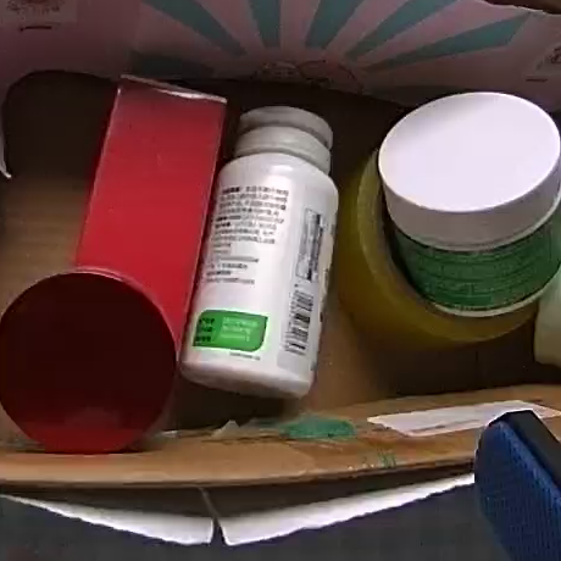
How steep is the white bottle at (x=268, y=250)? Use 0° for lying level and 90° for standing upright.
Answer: 5 degrees
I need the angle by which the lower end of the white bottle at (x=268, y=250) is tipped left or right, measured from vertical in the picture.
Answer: 8 degrees left
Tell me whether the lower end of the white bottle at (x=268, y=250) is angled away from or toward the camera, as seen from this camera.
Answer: toward the camera
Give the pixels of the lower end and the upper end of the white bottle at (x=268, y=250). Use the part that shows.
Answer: (x=246, y=393) and (x=287, y=106)
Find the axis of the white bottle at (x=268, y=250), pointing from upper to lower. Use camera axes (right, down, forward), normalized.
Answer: x=-0.13, y=0.94, z=-0.32
